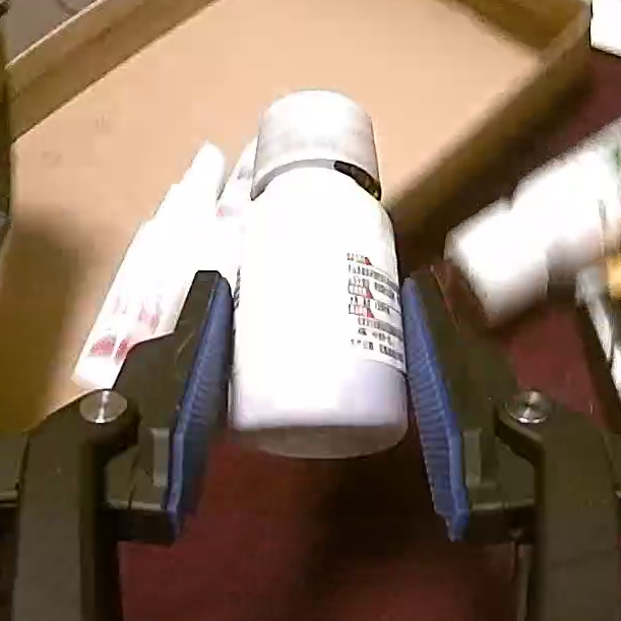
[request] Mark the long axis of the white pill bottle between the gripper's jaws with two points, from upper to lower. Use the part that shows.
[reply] (315, 90) and (316, 457)
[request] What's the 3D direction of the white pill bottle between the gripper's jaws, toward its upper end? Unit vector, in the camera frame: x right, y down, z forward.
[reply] (0.00, -0.84, 0.54)
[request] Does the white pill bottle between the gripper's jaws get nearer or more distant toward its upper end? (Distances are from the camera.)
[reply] More distant
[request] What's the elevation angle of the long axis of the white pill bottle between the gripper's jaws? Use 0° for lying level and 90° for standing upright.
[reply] 7°
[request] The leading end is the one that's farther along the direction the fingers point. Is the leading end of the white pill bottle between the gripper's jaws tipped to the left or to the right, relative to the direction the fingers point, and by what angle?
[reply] 0°
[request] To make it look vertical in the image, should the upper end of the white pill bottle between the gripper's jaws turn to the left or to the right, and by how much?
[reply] 0°
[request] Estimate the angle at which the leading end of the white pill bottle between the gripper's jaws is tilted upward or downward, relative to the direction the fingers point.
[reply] Up by 25°
